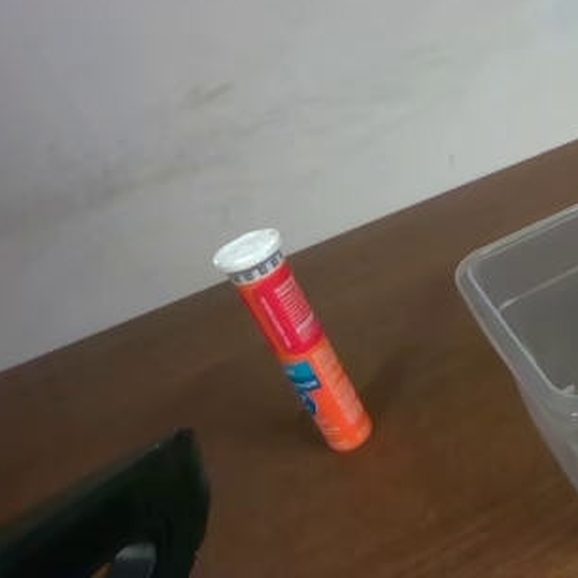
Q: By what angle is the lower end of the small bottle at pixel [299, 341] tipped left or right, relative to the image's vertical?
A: 29° right
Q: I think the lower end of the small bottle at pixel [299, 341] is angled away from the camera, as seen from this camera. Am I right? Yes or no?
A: Yes
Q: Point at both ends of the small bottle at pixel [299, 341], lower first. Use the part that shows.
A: [358, 445] and [241, 236]
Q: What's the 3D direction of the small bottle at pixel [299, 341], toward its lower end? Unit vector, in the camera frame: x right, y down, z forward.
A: [0.41, 0.79, 0.46]
